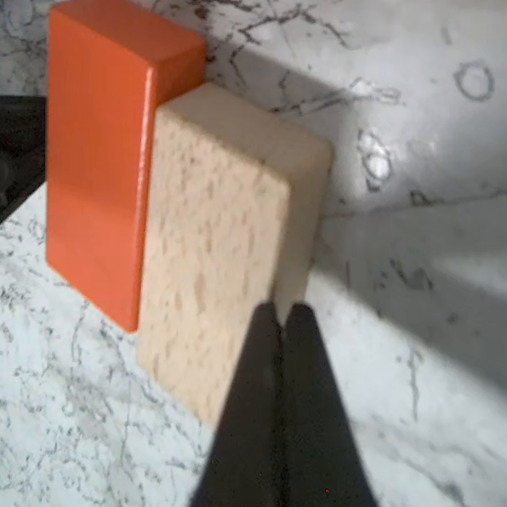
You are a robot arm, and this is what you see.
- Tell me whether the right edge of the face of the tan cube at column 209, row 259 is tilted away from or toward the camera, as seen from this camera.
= toward the camera
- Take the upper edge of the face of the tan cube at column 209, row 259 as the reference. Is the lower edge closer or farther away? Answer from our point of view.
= farther away
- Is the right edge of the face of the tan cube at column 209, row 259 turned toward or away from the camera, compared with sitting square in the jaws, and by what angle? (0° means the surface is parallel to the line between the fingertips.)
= toward the camera by 33°
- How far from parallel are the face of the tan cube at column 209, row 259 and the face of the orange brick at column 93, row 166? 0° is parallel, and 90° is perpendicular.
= 2°
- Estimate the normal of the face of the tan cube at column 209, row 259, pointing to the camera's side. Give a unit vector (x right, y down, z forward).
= x=-0.58, y=0.47, z=-0.66
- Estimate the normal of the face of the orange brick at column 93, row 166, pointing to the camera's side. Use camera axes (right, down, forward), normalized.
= x=-0.61, y=0.47, z=-0.64
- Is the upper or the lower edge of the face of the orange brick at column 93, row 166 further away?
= the lower edge
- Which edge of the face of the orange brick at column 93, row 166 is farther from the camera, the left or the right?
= the left edge
